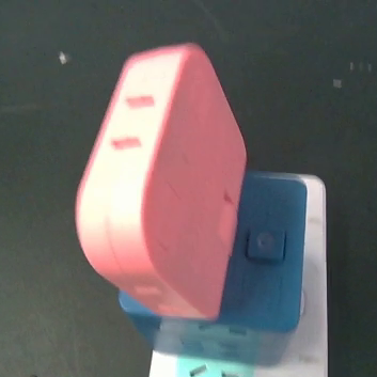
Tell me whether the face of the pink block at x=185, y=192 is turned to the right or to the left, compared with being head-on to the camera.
Right.
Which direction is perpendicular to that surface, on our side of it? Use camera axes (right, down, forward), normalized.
x=0.87, y=-0.06, z=-0.49
